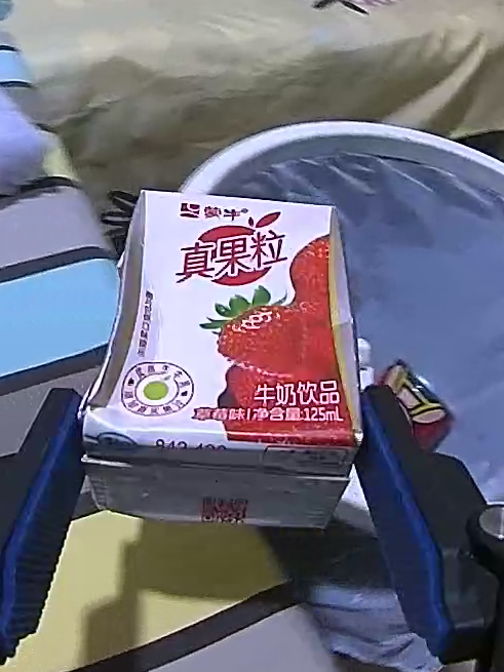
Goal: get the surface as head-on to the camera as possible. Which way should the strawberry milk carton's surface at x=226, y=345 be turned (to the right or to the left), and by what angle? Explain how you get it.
Normal (right, down, forward): (0.07, -0.57, -0.82)
Result: Turn it 3 degrees left.
